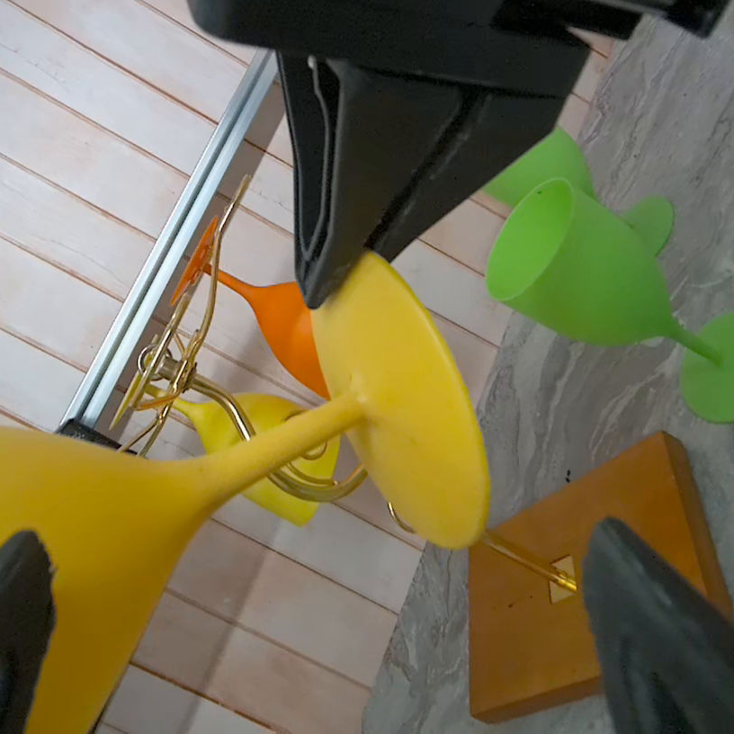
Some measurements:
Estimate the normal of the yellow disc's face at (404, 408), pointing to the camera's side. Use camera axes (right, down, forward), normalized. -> x=-0.77, y=0.36, z=-0.53
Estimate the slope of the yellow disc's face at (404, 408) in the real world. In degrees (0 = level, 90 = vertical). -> 47 deg
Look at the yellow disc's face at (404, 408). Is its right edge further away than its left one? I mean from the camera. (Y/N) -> N
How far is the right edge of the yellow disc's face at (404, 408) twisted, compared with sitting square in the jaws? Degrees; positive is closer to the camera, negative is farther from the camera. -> 54
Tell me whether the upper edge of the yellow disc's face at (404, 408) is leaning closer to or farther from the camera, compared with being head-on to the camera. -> closer to the camera
